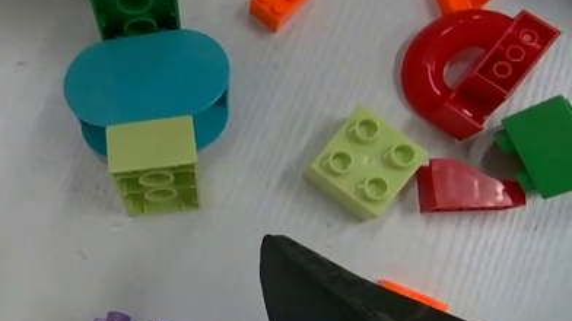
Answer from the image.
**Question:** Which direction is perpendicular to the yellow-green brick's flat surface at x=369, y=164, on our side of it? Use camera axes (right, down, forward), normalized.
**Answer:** x=0.13, y=-0.18, z=-0.98

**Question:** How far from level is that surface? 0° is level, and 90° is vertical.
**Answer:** 1°

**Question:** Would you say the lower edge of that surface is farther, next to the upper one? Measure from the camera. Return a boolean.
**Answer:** false

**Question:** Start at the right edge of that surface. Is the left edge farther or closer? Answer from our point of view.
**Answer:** closer

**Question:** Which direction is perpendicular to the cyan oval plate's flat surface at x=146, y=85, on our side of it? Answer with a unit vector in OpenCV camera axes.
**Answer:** x=0.09, y=-0.36, z=-0.93

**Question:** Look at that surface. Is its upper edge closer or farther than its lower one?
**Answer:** farther

